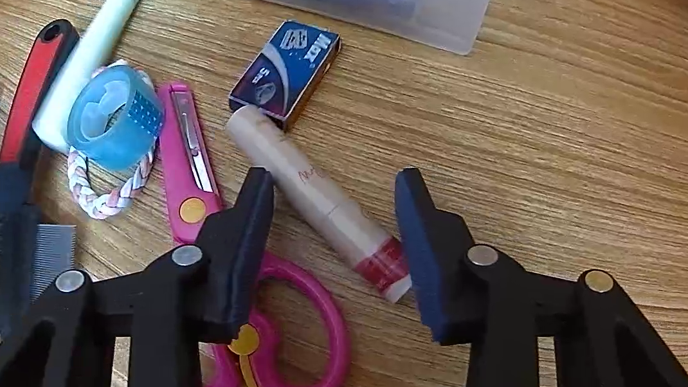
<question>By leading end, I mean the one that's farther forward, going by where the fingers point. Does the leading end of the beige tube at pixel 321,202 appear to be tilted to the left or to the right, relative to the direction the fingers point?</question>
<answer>Left.</answer>
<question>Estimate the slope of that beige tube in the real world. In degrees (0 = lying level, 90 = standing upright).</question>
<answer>1 degree.</answer>
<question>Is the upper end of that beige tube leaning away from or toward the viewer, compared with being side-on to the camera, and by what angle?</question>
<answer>Away by 20 degrees.</answer>
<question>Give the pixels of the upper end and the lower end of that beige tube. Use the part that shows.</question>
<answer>236,110 and 410,288</answer>
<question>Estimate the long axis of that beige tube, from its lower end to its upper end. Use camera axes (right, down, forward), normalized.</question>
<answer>x=-0.68, y=-0.68, z=0.28</answer>
